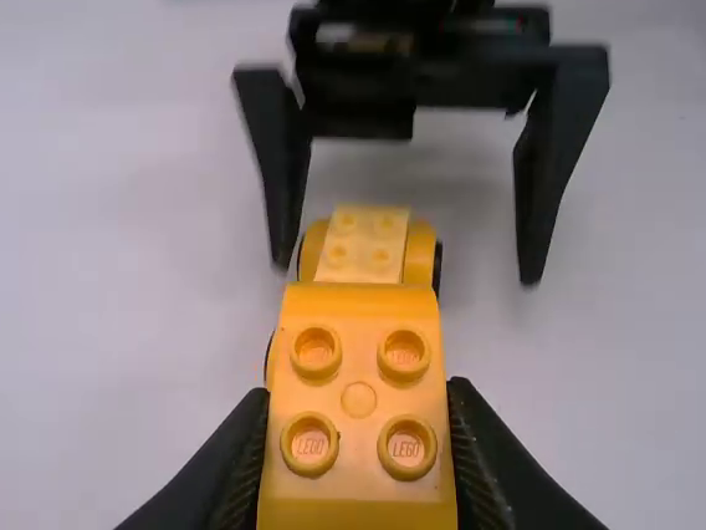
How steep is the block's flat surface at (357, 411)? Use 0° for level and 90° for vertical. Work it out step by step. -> Normal (right, down, forward): x=-0.05, y=-0.54, z=-0.84
Up: x=-0.09, y=-0.57, z=-0.81
Result: 3°.
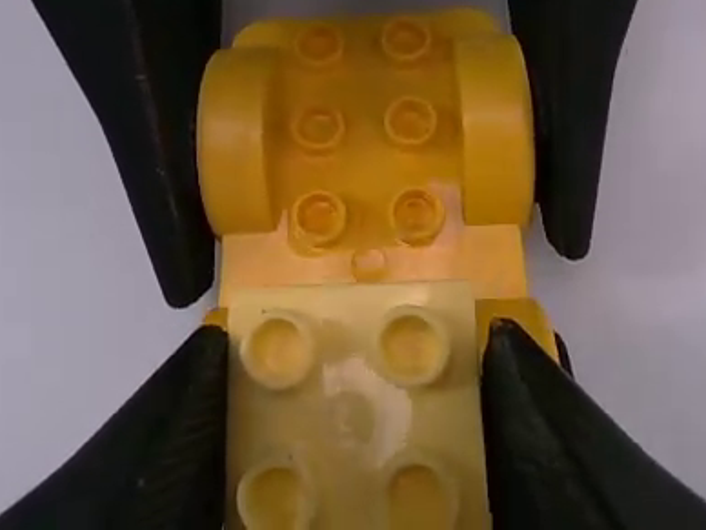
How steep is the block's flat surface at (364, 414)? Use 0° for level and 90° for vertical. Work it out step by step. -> Normal (right, down, forward): x=-0.07, y=-0.14, z=-0.99
Up: x=-0.10, y=-0.16, z=-0.98
Result: 2°.
